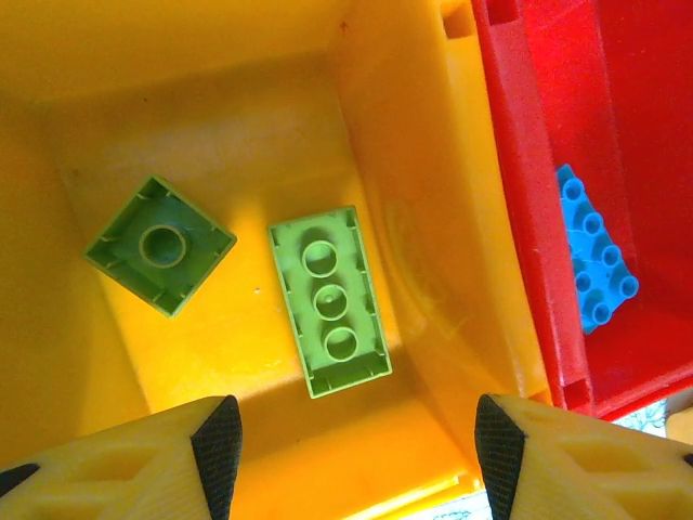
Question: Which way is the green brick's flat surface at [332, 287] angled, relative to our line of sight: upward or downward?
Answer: down

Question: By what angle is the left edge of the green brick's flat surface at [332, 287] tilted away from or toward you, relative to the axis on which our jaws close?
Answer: 13 degrees toward

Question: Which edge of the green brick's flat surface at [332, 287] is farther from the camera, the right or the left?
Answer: right

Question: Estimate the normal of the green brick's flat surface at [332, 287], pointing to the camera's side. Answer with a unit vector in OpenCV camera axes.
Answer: [0.22, 0.13, -0.97]

